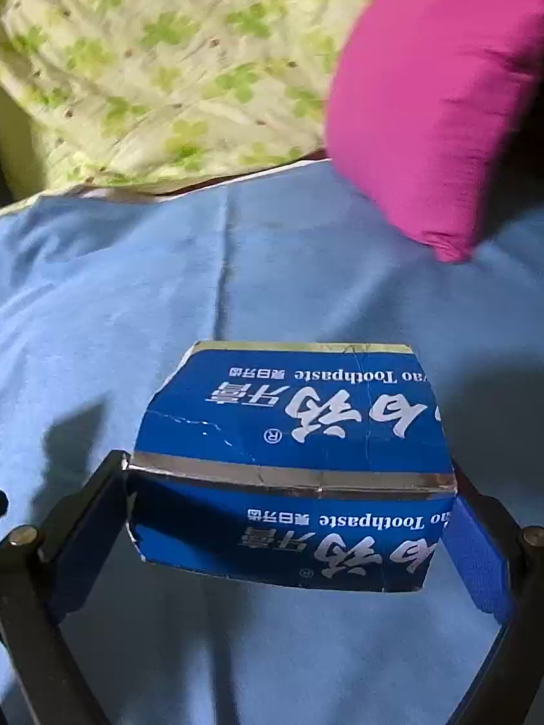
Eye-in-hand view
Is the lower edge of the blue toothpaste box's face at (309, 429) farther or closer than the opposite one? Closer
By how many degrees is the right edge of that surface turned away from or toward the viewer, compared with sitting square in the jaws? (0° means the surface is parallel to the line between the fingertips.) Toward the viewer by 4 degrees
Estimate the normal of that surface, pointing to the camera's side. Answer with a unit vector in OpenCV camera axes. x=-0.07, y=-0.80, z=-0.60
